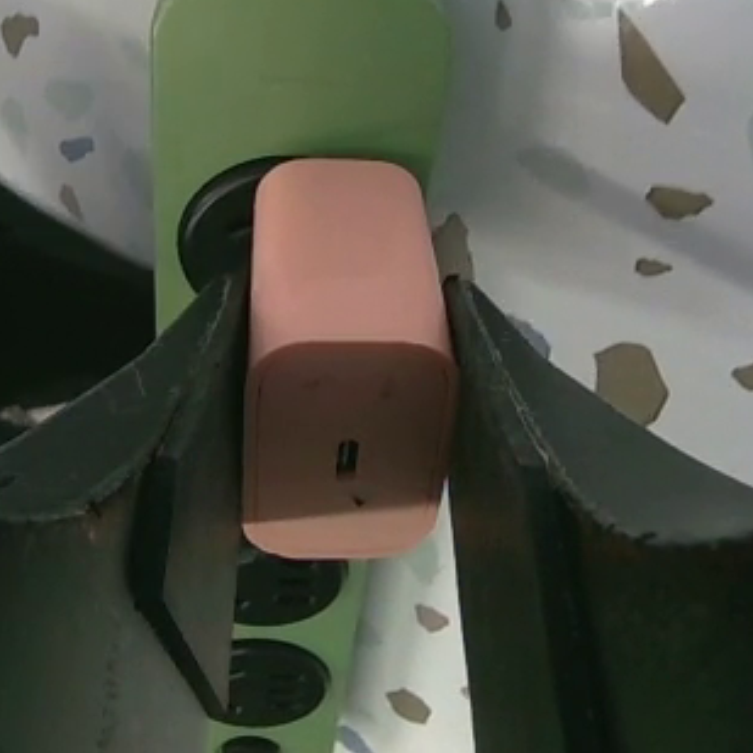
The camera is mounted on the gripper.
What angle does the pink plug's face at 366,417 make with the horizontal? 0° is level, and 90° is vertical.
38°
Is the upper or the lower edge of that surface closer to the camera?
The upper edge
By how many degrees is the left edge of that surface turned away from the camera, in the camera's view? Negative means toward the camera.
-2
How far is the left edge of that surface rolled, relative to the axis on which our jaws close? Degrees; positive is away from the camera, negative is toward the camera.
-1
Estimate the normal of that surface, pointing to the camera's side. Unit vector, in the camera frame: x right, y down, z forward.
(0.03, 0.67, -0.74)
